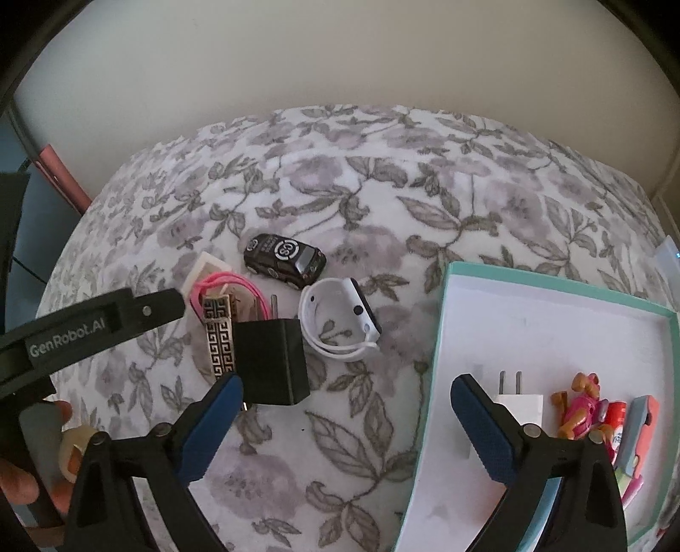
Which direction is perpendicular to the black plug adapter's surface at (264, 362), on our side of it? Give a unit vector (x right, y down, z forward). x=-0.21, y=-0.24, z=-0.95
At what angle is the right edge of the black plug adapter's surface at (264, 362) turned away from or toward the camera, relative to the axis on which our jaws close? 11° toward the camera
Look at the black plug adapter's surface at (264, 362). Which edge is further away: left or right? The left edge
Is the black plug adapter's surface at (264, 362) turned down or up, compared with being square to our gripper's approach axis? Up
